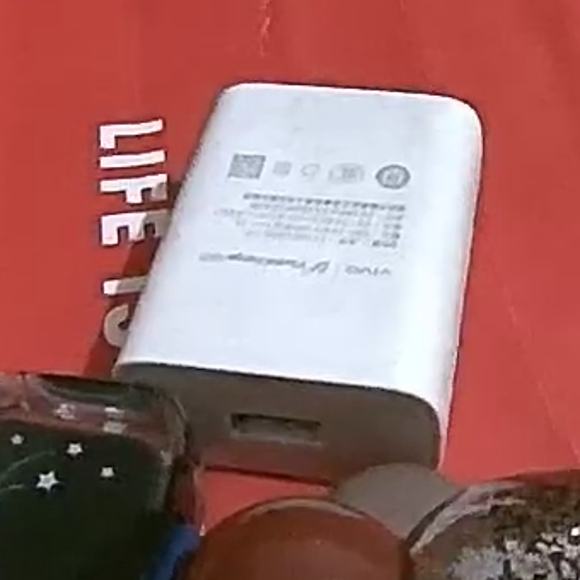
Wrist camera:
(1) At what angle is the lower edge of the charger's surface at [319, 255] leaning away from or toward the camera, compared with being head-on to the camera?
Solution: 41° toward the camera
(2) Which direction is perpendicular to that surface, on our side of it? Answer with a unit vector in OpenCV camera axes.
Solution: [-0.09, -0.63, -0.77]
